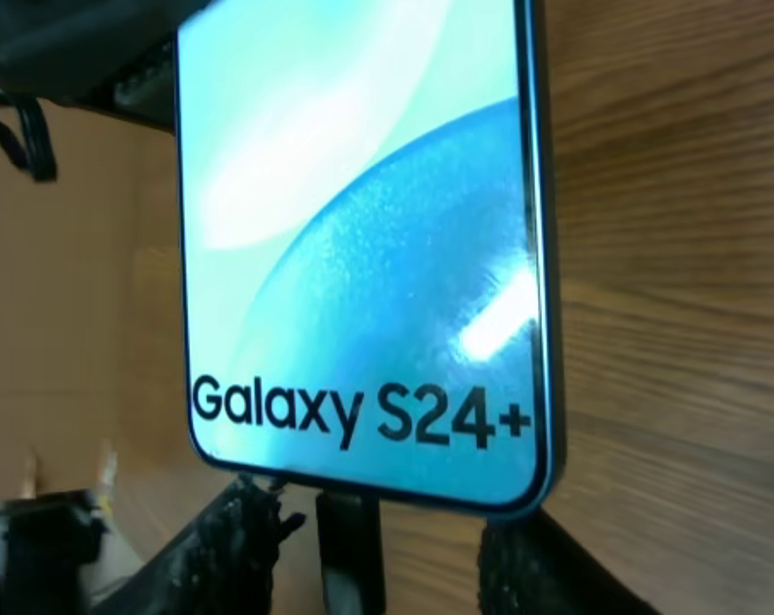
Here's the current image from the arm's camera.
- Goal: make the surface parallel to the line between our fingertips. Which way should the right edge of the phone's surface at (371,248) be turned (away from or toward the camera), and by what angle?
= Turn it away from the camera by 32 degrees.
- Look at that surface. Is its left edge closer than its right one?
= Nope.
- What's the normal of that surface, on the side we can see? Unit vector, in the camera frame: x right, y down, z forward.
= x=-0.53, y=-0.01, z=-0.85
